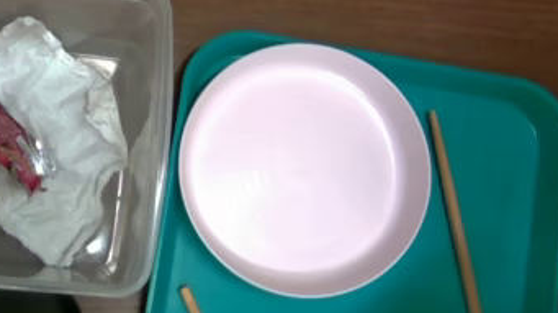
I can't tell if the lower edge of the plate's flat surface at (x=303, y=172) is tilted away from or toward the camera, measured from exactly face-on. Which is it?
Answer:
toward
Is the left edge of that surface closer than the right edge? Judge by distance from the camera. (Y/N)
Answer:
Y
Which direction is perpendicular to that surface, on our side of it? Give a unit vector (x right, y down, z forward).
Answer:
(0.39, -0.17, -0.91)
